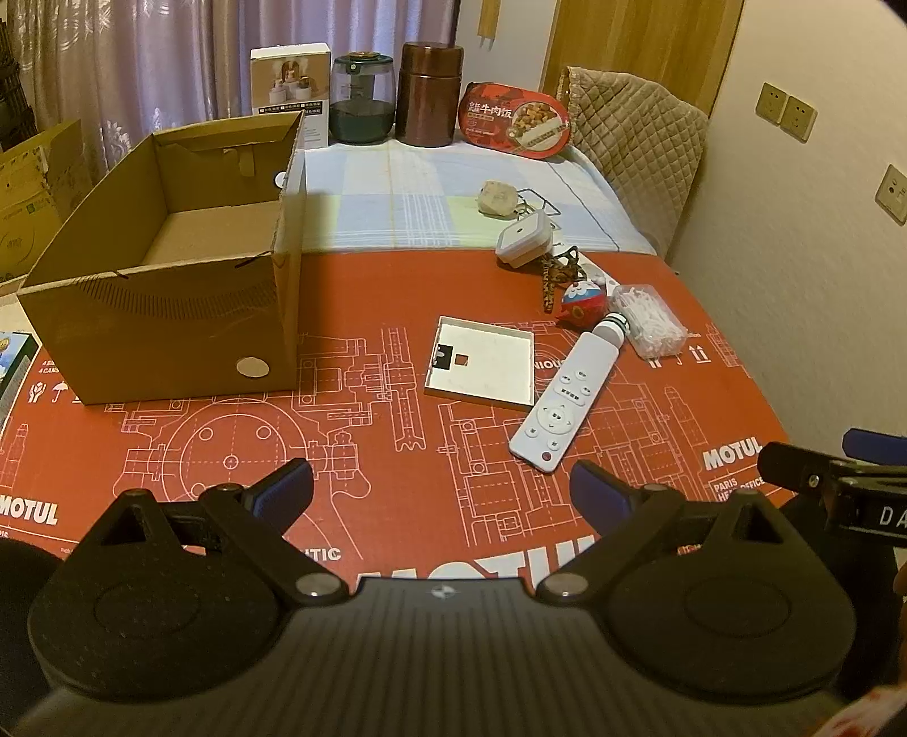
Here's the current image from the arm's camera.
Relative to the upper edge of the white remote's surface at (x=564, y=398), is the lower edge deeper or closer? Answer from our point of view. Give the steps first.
Normal (right, down, forward): [0.07, -0.60, -0.80]
Result: closer
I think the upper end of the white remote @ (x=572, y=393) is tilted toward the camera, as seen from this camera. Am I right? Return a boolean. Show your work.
Ends: upper (x=617, y=323); lower (x=524, y=462)
Axis, lower to upper (right, down, forward): [0.60, -0.61, 0.52]
Result: false
